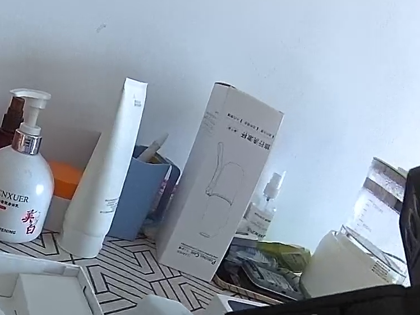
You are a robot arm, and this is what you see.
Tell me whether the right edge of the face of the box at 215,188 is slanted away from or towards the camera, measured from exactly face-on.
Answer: Away from the camera
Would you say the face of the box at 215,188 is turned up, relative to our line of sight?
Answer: No
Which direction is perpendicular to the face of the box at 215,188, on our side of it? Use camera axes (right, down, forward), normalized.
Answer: [0.19, 0.22, -0.96]
